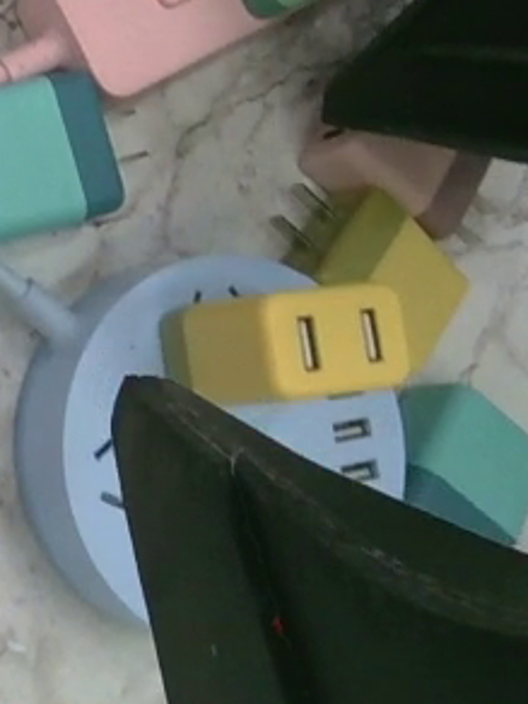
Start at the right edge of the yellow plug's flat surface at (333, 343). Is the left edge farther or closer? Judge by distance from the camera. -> closer
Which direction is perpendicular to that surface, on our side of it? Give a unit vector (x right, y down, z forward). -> x=0.59, y=-0.08, z=-0.81
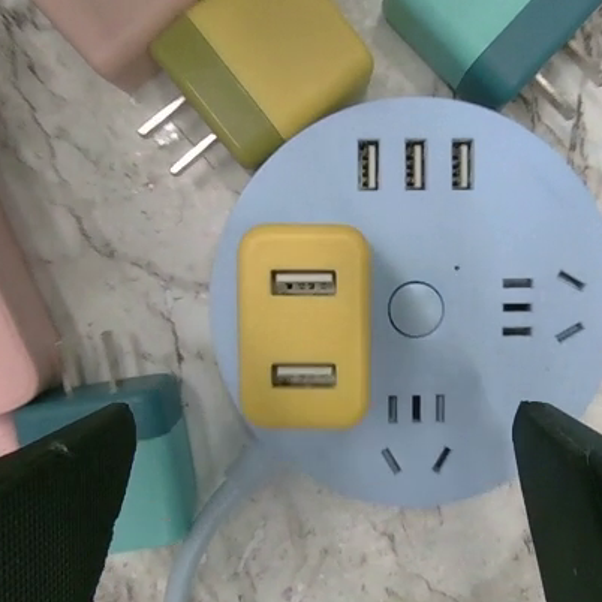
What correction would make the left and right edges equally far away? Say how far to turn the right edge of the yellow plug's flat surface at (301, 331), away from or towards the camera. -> turn it away from the camera by 4 degrees
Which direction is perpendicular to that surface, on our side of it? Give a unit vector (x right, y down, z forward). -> x=-0.07, y=0.07, z=-1.00
